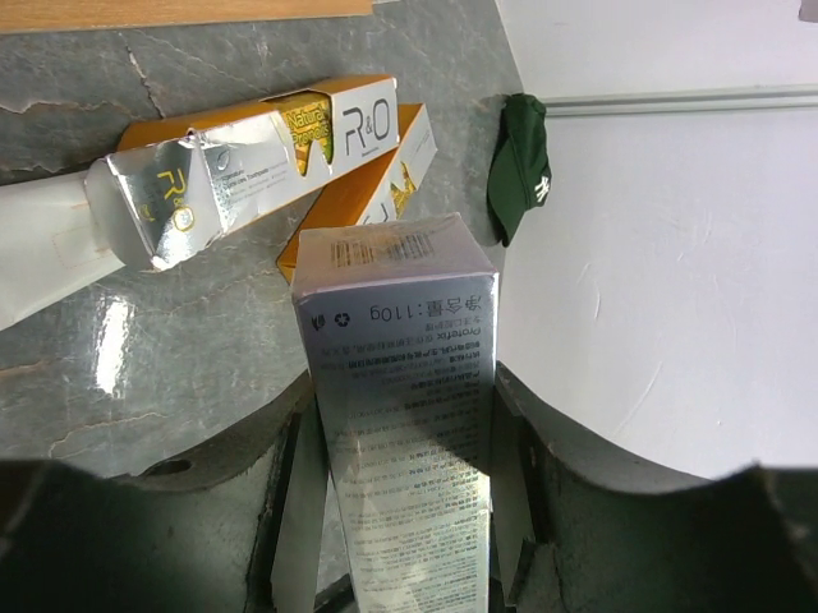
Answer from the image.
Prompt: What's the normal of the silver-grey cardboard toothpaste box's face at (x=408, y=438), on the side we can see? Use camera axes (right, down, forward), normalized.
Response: [0.14, 0.43, -0.89]

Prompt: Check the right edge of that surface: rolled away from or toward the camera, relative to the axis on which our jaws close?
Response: Away from the camera

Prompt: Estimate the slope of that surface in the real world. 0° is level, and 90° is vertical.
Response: 58 deg

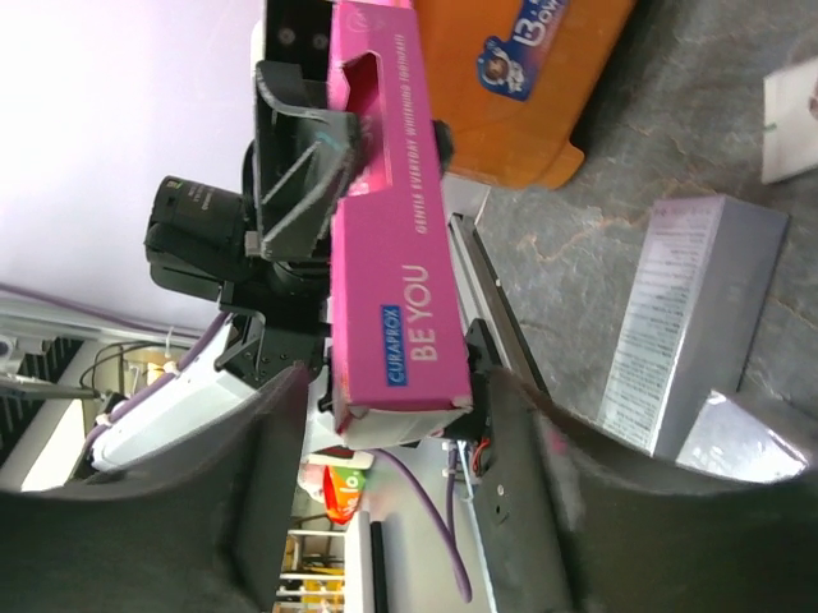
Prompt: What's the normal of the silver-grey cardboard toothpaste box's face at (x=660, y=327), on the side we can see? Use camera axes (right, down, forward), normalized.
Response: [-0.95, -0.18, -0.27]

